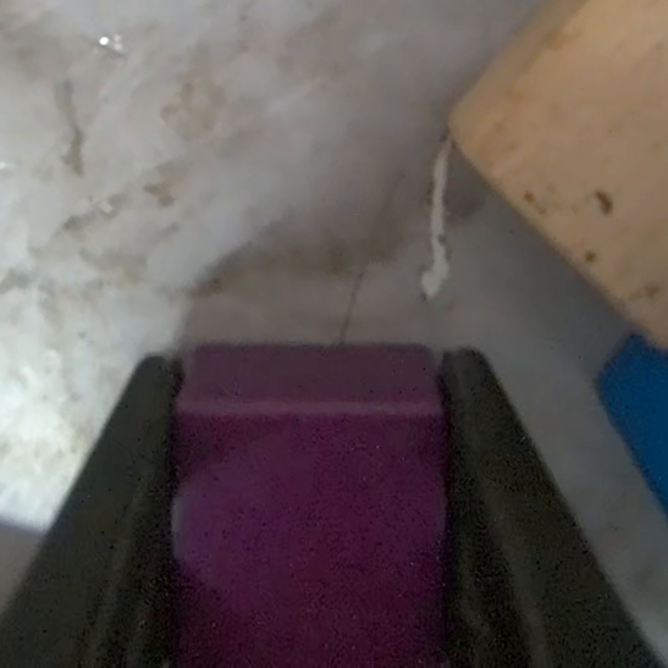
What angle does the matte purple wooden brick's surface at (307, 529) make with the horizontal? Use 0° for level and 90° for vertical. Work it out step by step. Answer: Normal (right, down, forward): x=0.01, y=0.35, z=-0.94
Up: x=-0.01, y=0.40, z=-0.92
Result: 3°
